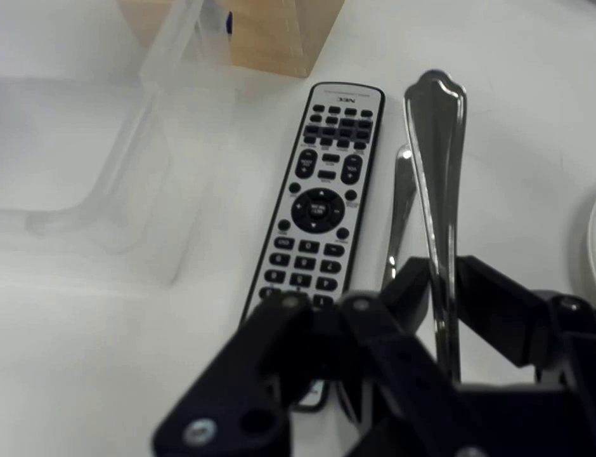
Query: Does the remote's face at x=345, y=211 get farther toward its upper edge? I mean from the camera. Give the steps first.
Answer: Normal (right, down, forward): [-0.09, -0.48, -0.87]
Result: yes
